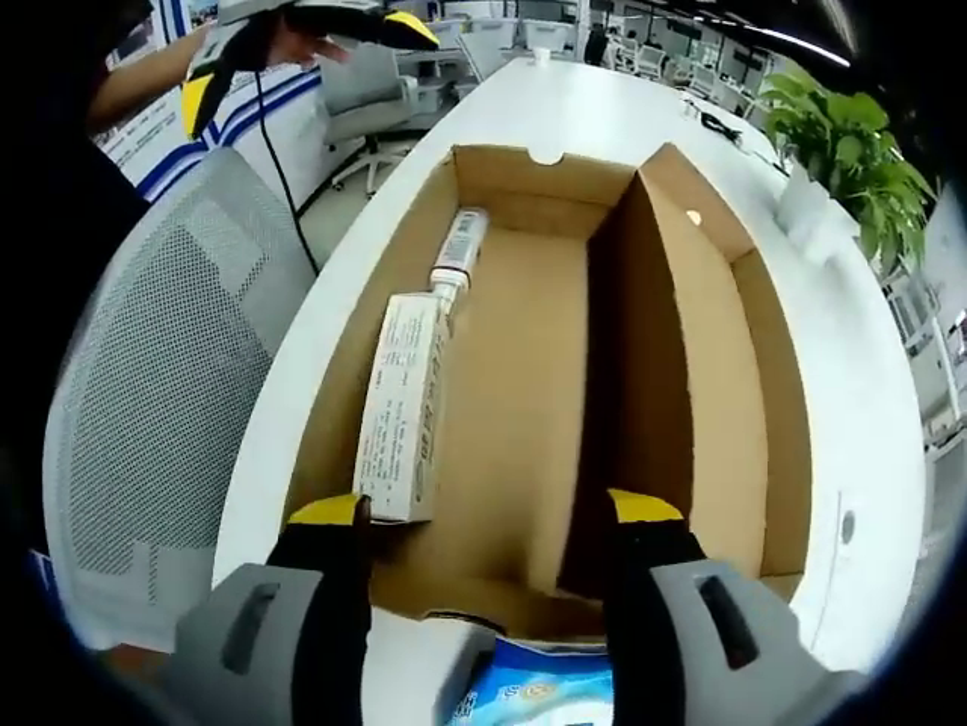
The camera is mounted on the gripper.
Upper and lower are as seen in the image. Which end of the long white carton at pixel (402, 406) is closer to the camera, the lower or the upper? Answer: the lower end
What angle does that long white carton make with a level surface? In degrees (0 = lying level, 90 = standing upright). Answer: 1 degree
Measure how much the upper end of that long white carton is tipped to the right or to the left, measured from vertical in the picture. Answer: to the right by 8 degrees
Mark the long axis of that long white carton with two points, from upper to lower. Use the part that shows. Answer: (421, 288) and (390, 523)
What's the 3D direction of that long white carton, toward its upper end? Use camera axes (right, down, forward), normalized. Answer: [0.04, -0.90, 0.44]
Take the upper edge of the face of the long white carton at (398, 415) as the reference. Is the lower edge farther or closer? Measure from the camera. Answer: closer
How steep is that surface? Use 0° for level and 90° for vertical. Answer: 5 degrees
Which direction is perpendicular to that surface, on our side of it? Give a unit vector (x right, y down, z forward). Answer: [0.06, -0.45, -0.89]
